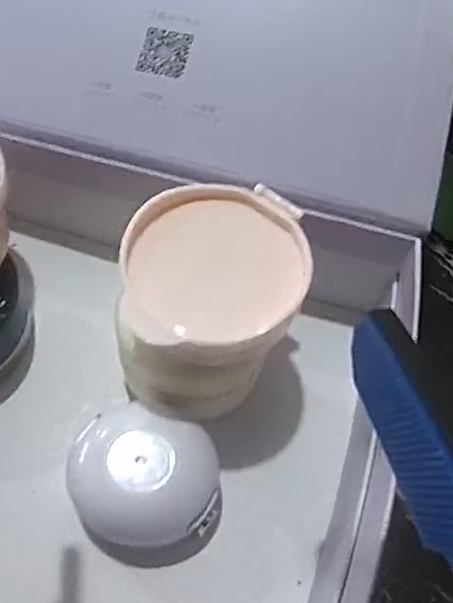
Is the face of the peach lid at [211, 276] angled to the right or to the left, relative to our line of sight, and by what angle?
3° to the right.

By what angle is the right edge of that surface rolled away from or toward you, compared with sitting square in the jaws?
1° toward me.

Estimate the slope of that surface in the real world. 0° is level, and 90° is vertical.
4°.

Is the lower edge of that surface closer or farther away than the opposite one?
Closer.

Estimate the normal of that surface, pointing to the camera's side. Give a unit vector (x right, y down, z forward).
(0.06, -0.55, -0.83)

